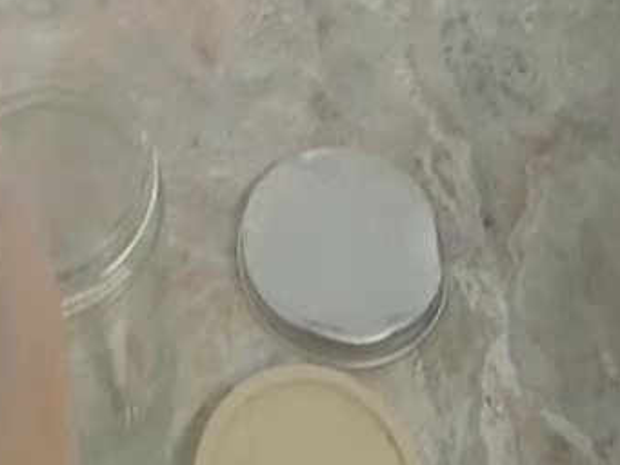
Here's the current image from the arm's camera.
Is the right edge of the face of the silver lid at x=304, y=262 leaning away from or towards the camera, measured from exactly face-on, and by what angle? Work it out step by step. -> Normal (right, down, forward): x=-0.05, y=-0.59, z=-0.80
Result: 4 deg towards the camera
